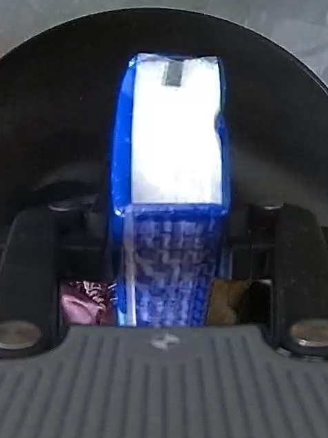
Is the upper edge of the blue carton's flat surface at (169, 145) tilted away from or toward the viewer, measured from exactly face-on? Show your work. Normal (right, down, forward): [0.04, -0.47, -0.88]
Result: Away
